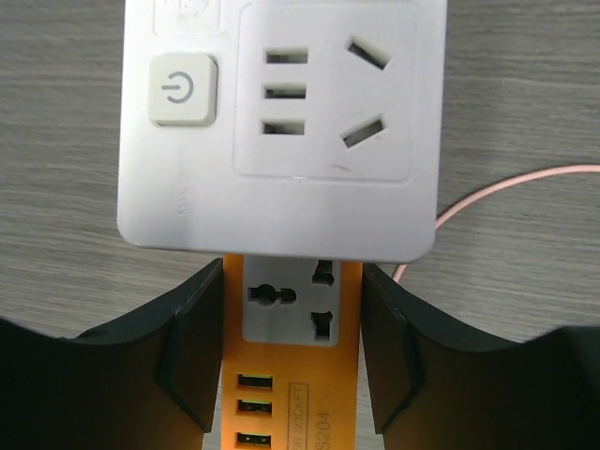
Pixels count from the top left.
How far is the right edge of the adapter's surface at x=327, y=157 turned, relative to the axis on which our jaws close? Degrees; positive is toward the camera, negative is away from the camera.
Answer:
7
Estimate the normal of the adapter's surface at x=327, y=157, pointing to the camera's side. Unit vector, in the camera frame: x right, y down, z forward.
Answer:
(-0.12, 0.05, -0.99)
